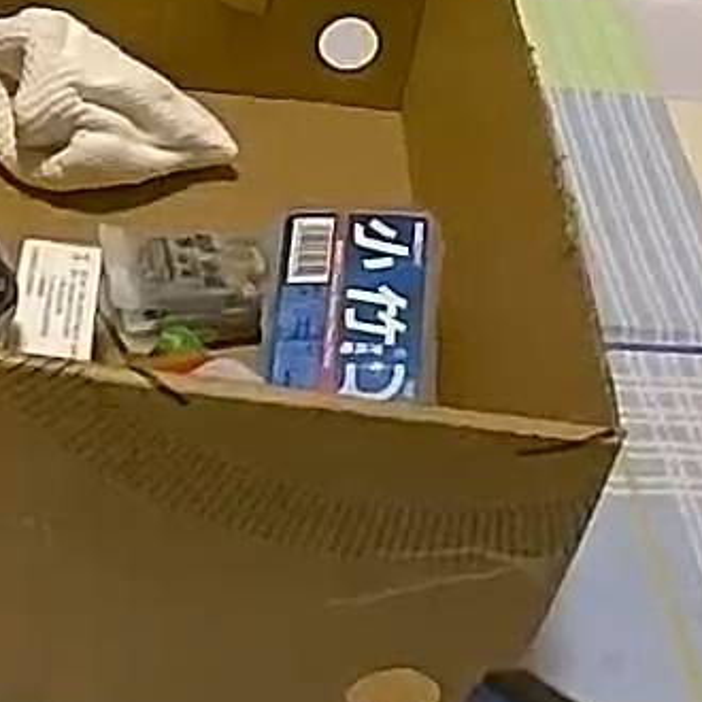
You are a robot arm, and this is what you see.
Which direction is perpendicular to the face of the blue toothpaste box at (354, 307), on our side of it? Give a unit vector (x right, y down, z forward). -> [-0.03, -0.60, -0.80]
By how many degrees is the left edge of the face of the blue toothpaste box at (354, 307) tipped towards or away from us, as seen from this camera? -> Away from us by 3 degrees.
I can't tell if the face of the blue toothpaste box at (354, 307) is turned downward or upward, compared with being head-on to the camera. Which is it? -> Upward.
